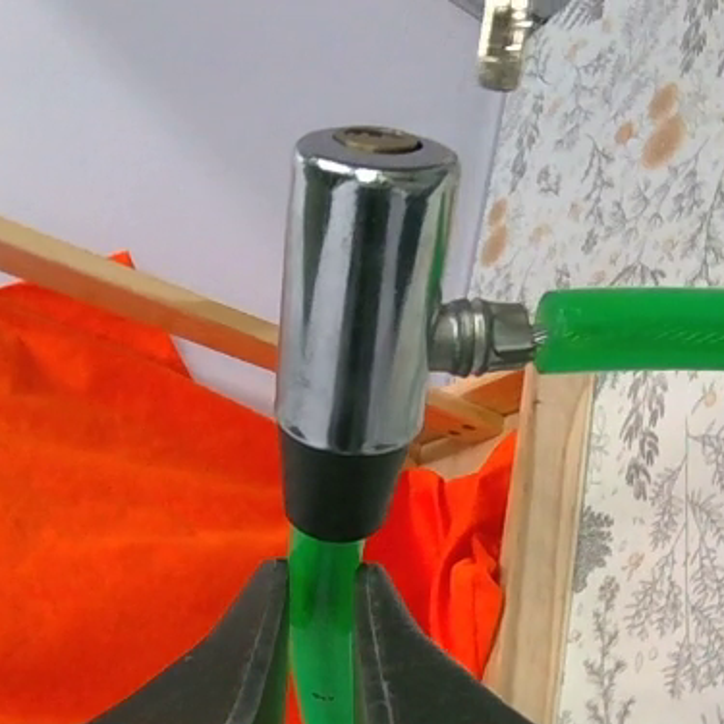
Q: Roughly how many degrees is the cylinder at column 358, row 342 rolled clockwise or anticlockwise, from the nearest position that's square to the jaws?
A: Clockwise by 4°
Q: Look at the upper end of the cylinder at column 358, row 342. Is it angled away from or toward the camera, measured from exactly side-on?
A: Toward
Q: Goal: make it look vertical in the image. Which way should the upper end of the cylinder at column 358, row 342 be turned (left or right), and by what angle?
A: Turn it left by 6°
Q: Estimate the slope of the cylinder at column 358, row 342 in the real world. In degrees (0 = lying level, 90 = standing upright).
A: 24°
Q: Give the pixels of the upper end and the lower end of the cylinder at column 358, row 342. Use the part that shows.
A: column 380, row 128 and column 338, row 541
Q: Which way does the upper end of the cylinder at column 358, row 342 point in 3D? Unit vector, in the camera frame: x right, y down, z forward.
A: (0.09, -0.87, -0.48)
